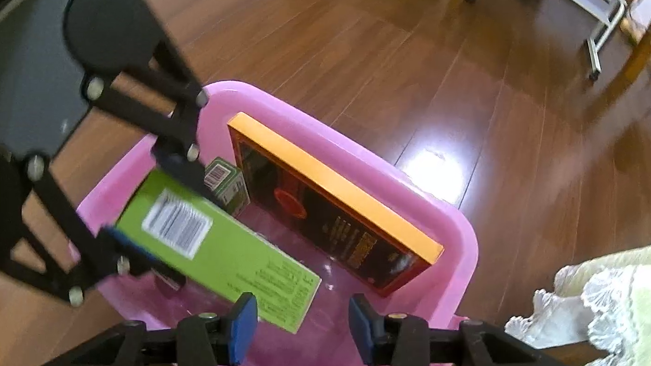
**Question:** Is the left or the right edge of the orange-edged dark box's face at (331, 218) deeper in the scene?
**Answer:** Left.

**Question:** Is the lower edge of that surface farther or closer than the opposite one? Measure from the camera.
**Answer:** Farther.

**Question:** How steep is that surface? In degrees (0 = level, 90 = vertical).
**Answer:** 90 deg.

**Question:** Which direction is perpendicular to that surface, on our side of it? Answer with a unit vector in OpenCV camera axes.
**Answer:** x=-0.58, y=0.66, z=-0.47

